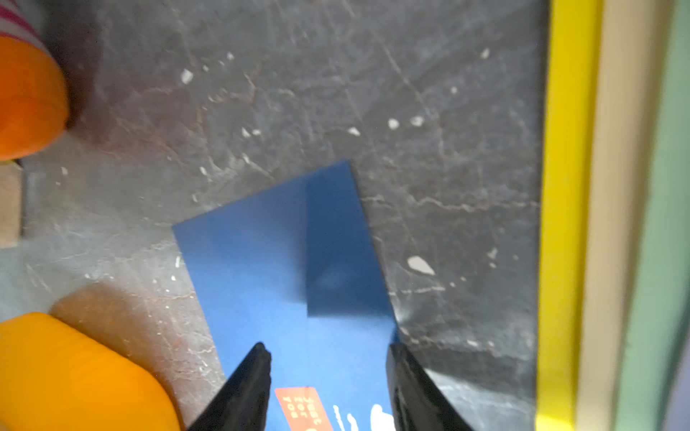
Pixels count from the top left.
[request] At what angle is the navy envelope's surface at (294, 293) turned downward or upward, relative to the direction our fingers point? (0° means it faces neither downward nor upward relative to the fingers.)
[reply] 11 deg up
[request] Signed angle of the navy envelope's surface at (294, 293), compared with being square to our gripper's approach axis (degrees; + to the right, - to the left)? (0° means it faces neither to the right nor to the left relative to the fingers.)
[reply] -23
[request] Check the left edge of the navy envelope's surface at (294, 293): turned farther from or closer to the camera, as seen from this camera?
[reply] farther
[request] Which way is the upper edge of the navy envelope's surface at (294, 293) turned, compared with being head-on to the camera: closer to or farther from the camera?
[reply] closer
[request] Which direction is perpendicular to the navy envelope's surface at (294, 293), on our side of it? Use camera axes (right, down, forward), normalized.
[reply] (-0.34, 0.25, -0.91)
